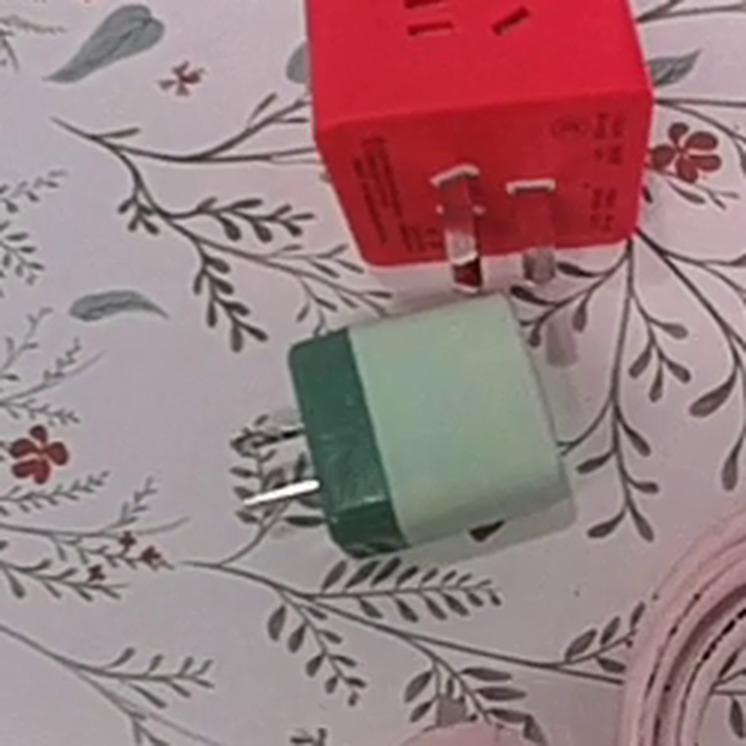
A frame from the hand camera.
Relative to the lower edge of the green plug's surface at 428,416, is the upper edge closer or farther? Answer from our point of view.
farther
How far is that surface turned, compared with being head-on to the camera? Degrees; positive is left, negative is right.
5
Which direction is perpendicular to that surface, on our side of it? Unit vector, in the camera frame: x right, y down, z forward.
(-0.13, -0.31, -0.94)
